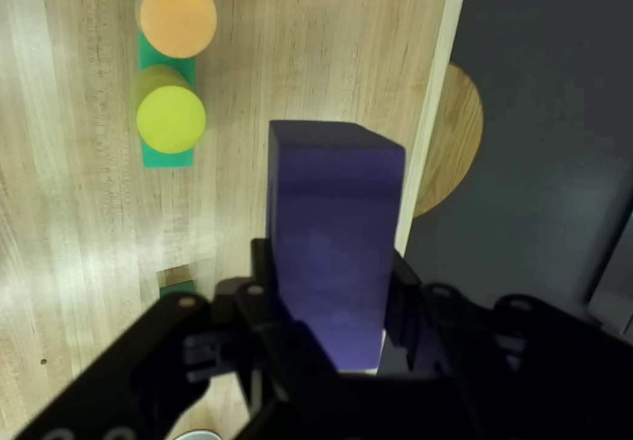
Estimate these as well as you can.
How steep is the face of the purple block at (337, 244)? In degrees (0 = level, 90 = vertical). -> 16°.
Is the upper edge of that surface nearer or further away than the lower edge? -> Nearer.
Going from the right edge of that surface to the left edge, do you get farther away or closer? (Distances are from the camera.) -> Closer.
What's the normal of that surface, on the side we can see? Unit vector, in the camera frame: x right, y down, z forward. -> x=0.23, y=0.26, z=-0.94
